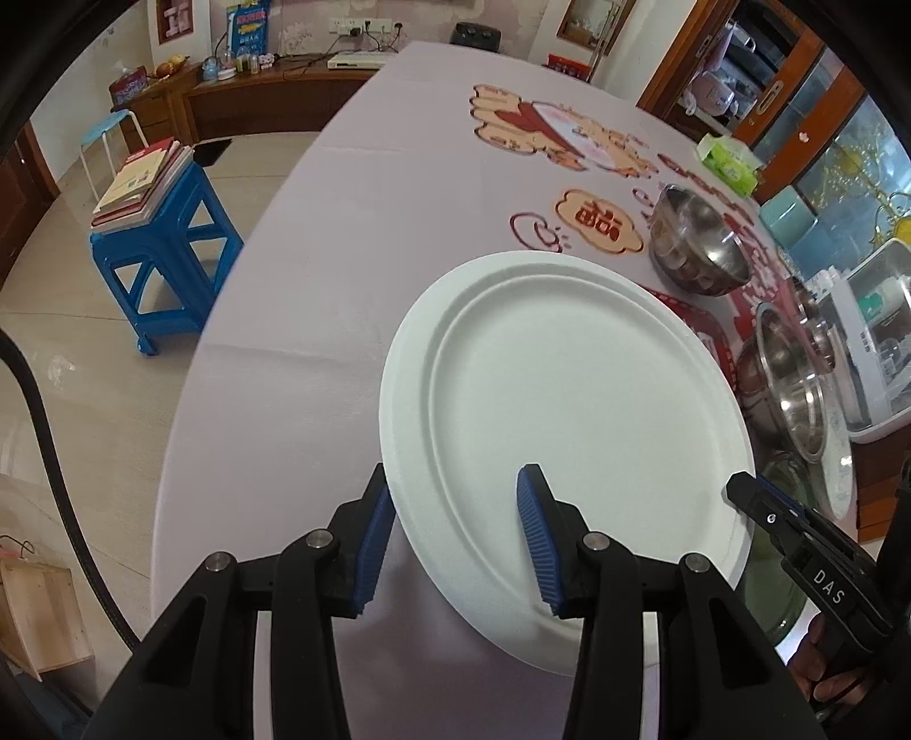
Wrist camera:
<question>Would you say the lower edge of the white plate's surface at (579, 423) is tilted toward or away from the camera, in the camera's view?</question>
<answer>Toward.</answer>
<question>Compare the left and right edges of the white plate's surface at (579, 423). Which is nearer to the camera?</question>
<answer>Left.</answer>
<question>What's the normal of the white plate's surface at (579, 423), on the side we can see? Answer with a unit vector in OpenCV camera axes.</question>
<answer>(0.22, -0.42, -0.88)</answer>
